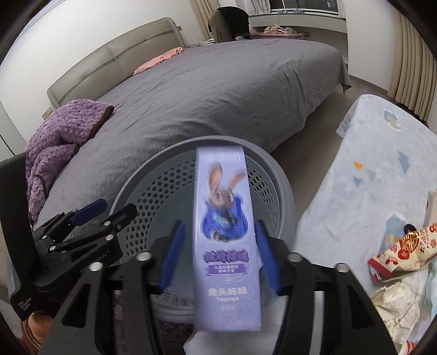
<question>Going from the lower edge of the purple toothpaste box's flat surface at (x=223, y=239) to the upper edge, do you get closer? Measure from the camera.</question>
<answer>No.</answer>
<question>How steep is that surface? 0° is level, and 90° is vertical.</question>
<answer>9°.</answer>
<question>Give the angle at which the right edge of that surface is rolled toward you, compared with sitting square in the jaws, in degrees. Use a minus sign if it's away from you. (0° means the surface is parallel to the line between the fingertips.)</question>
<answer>5</answer>
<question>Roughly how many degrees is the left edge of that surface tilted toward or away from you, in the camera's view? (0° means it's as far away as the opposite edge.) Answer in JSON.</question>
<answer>{"direction": "away", "degrees": 4}</answer>
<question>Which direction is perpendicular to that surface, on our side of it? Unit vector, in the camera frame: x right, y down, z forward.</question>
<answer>x=-0.08, y=-0.60, z=-0.79</answer>
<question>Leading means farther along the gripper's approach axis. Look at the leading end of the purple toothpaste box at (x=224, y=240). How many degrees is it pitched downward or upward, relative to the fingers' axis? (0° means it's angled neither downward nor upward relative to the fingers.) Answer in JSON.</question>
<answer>{"direction": "up", "degrees": 41}</answer>
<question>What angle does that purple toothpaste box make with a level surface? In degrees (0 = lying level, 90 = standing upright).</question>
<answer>0°.</answer>
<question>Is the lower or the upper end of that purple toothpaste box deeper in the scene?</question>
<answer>The upper end.</answer>
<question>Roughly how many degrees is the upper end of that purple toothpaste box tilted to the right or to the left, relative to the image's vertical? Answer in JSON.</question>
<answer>{"direction": "left", "degrees": 3}</answer>
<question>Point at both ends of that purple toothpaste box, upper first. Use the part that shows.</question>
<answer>(x=218, y=146) and (x=229, y=332)</answer>
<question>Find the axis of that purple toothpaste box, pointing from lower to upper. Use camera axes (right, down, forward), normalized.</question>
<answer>x=-0.04, y=-0.79, z=0.61</answer>
